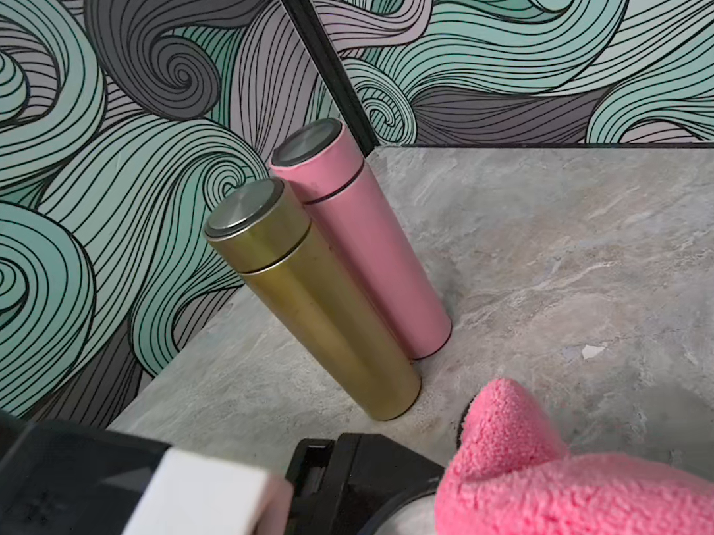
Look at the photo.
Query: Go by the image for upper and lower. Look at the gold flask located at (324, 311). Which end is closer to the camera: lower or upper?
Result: The upper end
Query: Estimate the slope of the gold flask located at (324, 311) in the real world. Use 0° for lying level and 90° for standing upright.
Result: 89°
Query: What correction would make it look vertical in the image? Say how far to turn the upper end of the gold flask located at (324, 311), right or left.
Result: Turn it right by 39°
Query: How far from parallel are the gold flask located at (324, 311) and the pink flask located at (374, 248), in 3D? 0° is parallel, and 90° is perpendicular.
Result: 1°
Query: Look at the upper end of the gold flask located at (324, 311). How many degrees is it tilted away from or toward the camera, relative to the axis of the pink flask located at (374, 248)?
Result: 0°
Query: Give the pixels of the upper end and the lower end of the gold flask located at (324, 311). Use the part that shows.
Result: (230, 193) and (404, 411)
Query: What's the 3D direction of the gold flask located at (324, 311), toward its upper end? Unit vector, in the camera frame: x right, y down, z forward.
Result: [-0.48, -0.71, -0.52]
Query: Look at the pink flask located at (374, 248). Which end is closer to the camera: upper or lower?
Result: The upper end
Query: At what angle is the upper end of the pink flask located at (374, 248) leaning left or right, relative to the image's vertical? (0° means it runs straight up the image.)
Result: Left by 31°
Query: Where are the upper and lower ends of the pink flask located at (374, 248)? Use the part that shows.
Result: (301, 128) and (436, 351)
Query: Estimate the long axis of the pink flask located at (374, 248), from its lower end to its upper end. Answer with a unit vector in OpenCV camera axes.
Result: [-0.48, -0.70, -0.52]
